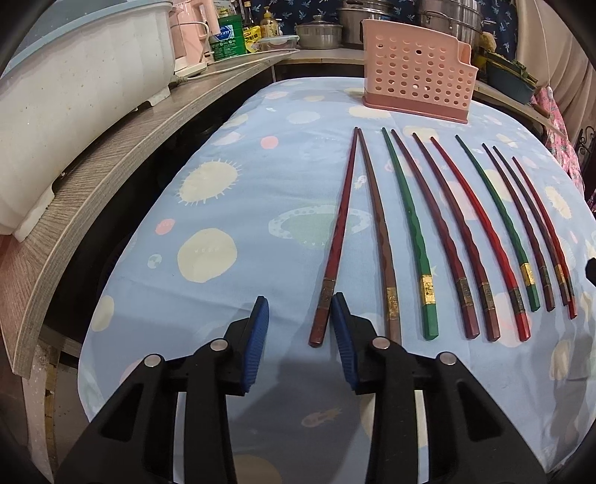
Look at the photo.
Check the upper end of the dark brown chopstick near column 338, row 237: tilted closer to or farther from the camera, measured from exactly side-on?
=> farther
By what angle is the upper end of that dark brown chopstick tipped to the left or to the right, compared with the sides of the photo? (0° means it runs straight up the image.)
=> right by 11 deg
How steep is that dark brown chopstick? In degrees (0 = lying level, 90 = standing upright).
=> 0 deg
